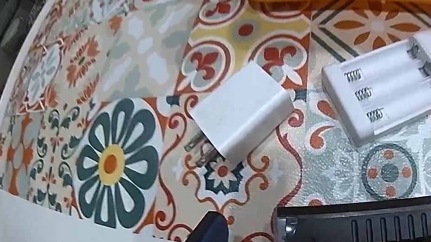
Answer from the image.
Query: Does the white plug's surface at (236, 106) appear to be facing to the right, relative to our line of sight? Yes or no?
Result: No
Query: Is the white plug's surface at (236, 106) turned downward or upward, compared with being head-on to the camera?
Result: Up
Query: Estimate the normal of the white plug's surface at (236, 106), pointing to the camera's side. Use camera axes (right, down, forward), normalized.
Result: (-0.36, -0.39, -0.84)
